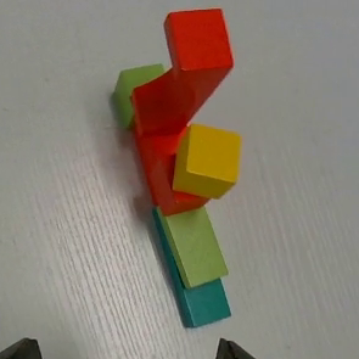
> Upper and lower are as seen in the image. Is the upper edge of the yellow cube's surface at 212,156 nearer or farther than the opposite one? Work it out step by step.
Normal (right, down, forward): [0.28, -0.33, -0.90]
Result: farther
